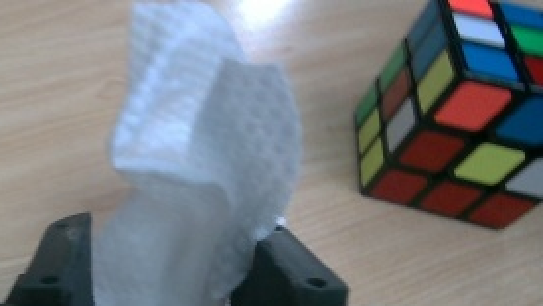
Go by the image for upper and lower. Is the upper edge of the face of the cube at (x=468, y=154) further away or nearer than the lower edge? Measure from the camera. Nearer
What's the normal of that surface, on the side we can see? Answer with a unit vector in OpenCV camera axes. [-0.09, 0.64, -0.76]
